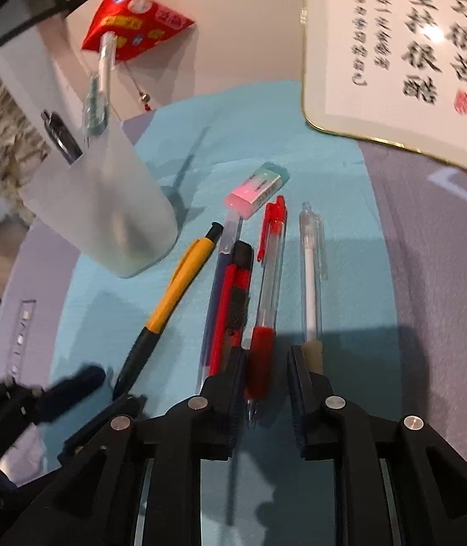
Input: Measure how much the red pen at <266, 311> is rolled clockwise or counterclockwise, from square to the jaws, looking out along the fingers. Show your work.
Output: Ends: upper <278, 195>; lower <253, 426>
Axis, lower to upper (right, down, forward): x=0.15, y=-0.88, z=0.44
Fingers: x=0.13, y=-0.20, z=0.97
Result: 7 degrees clockwise.
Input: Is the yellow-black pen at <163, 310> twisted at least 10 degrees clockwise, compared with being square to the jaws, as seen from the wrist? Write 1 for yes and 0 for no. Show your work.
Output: Ends: upper <218, 223>; lower <116, 400>
Axis, lower to upper (right, down, forward): x=0.50, y=-0.83, z=0.22
Fingers: x=0.13, y=-0.20, z=0.97
Result: 1
